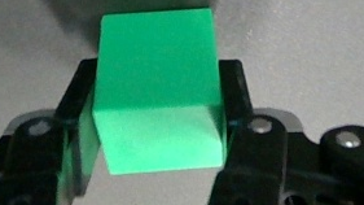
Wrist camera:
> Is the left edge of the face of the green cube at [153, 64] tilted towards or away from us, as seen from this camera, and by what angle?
away by 5°
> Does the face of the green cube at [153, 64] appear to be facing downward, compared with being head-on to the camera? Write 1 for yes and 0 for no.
0
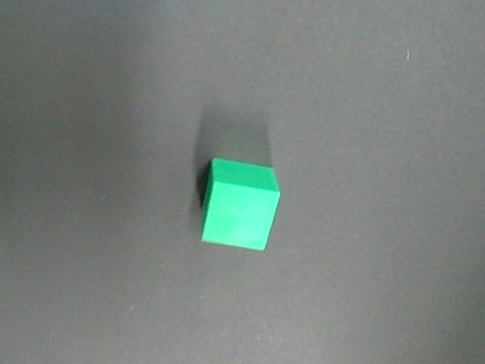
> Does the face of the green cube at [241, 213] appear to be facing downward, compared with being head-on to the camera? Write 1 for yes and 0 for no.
1
